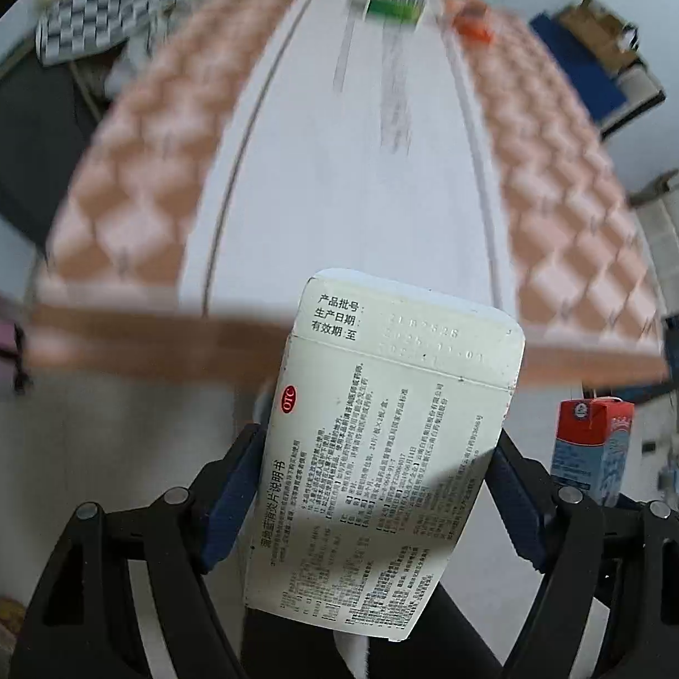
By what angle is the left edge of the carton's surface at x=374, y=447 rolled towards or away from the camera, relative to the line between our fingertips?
0°.

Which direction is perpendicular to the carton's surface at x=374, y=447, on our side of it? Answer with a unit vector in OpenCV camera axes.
x=-0.07, y=0.07, z=-0.99

